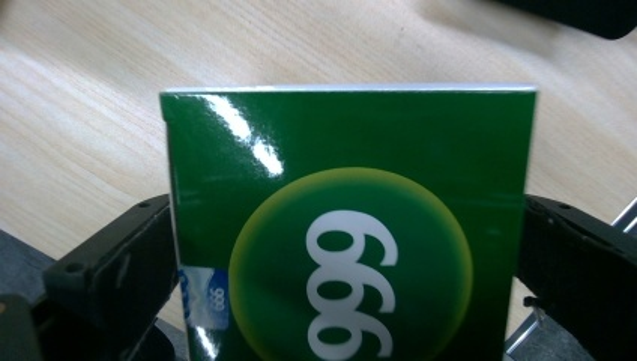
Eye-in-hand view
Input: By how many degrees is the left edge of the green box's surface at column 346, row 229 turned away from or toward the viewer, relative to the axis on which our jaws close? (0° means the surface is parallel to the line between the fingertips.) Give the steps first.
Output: Normal (right, down, forward): [0.00, 0.21, -0.98]
Line between the fingertips: [1.00, 0.01, 0.01]
Result: 0 deg.
